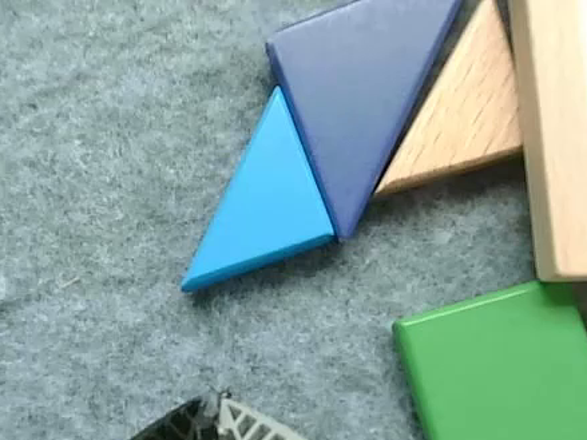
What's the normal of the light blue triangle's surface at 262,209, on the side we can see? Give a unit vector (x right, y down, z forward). (-0.04, -0.22, -0.98)
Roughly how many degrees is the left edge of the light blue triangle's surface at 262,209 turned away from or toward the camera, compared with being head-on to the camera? away by 5°
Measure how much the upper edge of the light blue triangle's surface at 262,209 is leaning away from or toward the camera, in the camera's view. away by 13°
